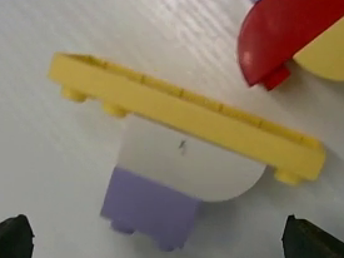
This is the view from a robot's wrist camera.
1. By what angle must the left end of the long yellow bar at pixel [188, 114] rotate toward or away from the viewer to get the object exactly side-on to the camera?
Turn it toward the viewer by 10 degrees
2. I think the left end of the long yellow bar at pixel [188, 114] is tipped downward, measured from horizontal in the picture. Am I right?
No
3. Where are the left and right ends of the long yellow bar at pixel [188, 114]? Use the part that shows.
[51, 63] and [323, 163]
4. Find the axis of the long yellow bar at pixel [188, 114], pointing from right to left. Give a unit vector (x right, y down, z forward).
[-0.92, -0.34, 0.17]
